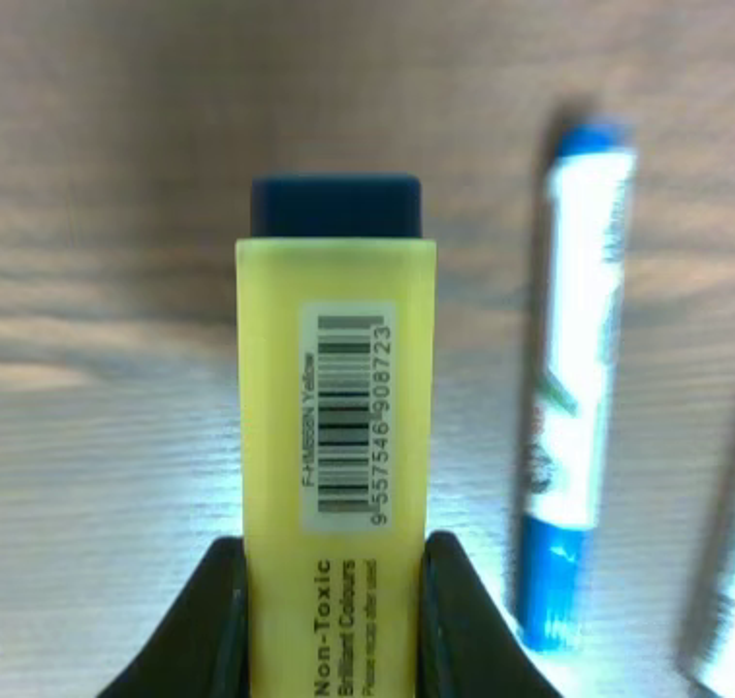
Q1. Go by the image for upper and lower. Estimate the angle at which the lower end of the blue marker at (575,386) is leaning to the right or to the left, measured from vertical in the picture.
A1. 7 degrees to the left

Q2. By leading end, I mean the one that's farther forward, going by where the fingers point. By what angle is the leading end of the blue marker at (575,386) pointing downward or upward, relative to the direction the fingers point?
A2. 73 degrees upward

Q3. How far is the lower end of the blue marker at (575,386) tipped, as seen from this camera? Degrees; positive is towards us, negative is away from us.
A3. -12

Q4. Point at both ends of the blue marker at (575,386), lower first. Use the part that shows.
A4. (539,651) and (608,120)

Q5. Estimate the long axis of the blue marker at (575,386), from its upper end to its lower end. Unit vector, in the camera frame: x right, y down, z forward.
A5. [-0.07, 0.99, 0.15]

